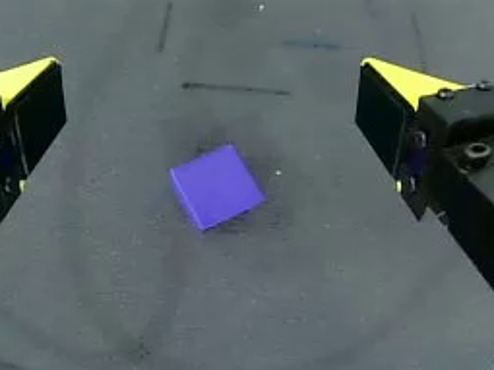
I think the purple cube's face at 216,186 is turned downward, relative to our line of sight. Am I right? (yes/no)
No
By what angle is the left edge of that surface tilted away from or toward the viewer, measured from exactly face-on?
Toward the viewer by 5°
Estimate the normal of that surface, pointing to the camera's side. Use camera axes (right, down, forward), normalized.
x=0.16, y=-0.17, z=-0.97
